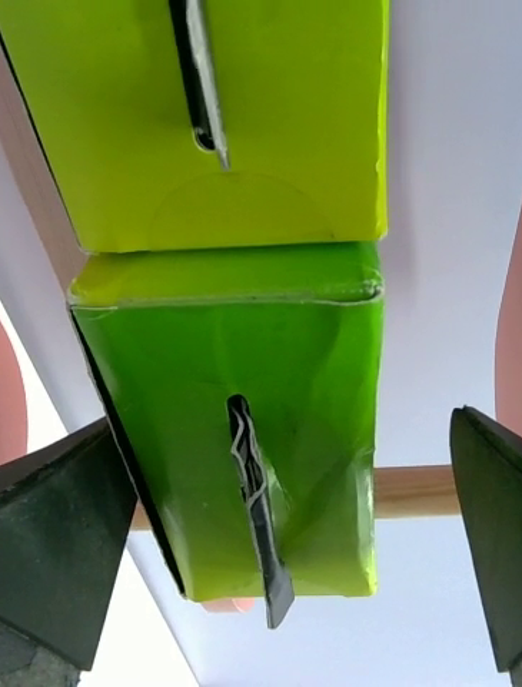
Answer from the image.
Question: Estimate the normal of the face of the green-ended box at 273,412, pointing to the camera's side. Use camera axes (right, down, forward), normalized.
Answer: (-0.10, 0.57, -0.82)

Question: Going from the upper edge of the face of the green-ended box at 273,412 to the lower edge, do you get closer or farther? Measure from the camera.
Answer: farther

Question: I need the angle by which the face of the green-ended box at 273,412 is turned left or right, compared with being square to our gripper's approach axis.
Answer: 0 degrees

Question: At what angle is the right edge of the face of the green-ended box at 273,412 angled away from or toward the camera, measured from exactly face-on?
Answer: 6 degrees toward

